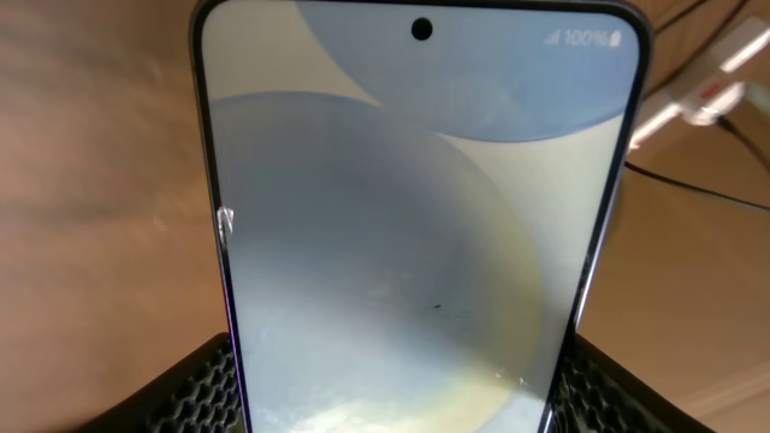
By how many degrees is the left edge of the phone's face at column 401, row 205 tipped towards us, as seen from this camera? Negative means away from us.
-1
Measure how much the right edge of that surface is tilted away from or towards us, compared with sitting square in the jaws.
3 deg towards
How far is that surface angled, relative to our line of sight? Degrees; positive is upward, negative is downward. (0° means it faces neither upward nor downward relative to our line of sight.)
-20
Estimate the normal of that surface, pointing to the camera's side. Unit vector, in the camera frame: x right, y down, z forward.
(-0.06, 0.37, -0.93)
